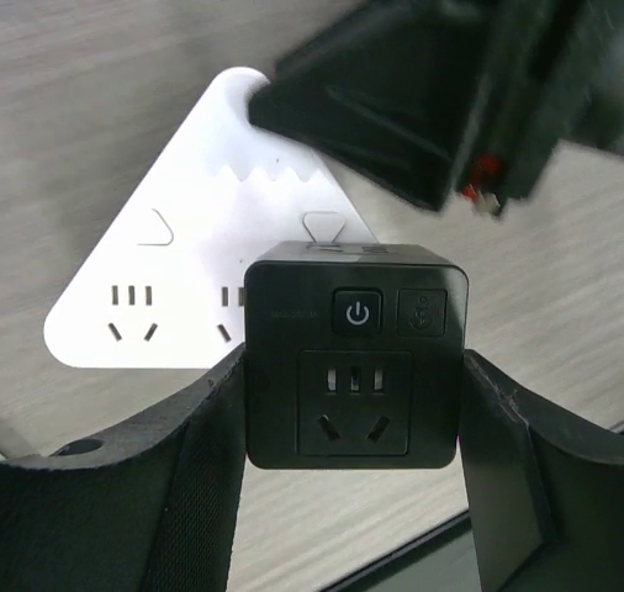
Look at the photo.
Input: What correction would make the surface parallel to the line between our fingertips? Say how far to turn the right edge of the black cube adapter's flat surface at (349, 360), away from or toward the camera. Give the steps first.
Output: Normal (right, down, forward): (-0.06, 0.19, -0.98)
Line between the fingertips: (0.99, 0.00, -0.11)
Result: turn it toward the camera by 2 degrees
